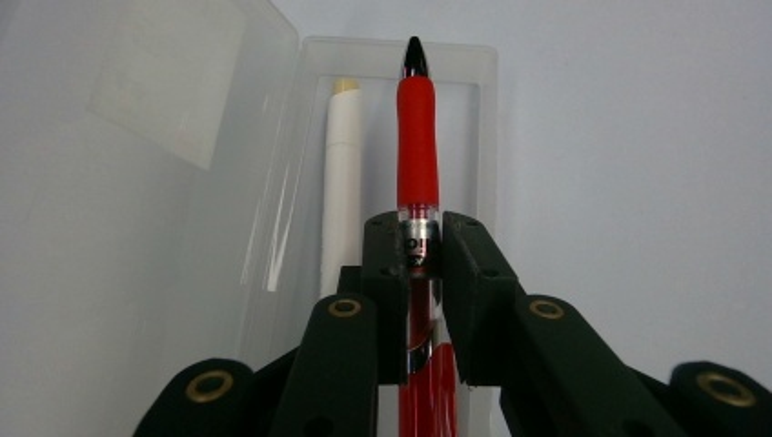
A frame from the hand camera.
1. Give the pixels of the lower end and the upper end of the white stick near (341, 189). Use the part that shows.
(336, 296) and (347, 78)
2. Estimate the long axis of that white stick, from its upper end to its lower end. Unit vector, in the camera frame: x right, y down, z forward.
x=-0.01, y=0.96, z=-0.29
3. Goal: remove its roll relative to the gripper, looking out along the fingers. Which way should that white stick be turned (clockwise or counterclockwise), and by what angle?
Turn it counterclockwise by 1 degree
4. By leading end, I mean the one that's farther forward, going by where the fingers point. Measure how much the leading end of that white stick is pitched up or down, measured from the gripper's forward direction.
Up by 56 degrees
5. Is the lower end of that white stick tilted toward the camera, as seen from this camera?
Yes
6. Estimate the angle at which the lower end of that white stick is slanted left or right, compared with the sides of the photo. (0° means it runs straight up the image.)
Left by 3 degrees
